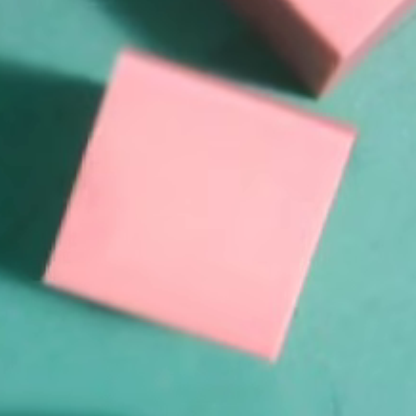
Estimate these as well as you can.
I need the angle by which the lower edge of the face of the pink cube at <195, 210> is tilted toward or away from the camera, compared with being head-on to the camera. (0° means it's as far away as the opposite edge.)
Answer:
toward by 4°
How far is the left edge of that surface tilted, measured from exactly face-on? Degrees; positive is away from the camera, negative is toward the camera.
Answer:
3
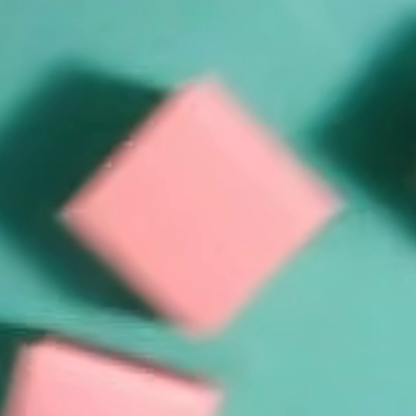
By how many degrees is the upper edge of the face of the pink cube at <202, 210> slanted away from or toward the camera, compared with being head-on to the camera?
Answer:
away by 1°
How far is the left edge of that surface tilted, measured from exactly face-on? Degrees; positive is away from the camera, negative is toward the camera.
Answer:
-1
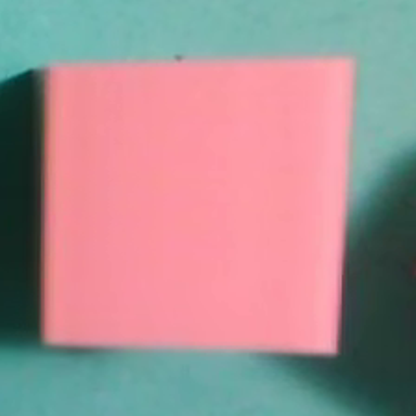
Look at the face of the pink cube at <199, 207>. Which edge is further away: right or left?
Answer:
right
